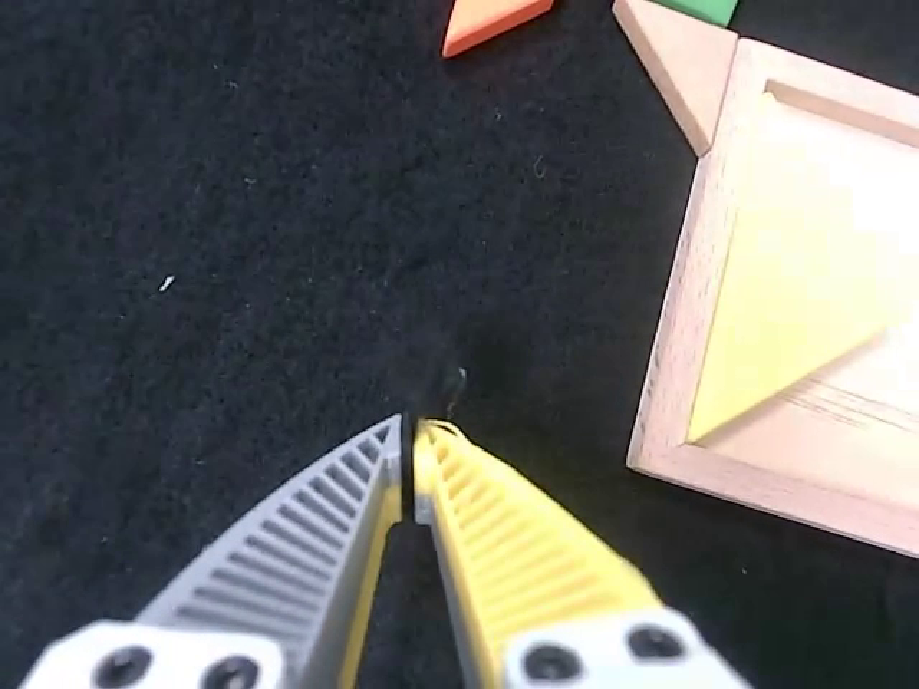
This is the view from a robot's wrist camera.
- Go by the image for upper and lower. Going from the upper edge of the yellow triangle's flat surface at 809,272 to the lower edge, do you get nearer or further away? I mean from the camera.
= nearer
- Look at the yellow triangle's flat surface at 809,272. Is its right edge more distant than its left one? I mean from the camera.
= yes
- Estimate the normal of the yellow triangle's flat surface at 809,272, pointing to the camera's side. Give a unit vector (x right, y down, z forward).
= [0.14, -0.15, -0.98]
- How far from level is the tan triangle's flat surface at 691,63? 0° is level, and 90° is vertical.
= 4°
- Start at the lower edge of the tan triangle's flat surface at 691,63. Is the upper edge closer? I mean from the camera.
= no
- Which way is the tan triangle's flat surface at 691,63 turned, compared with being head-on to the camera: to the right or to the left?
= right
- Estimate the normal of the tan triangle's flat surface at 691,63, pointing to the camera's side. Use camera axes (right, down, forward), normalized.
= [0.08, -0.12, -0.99]
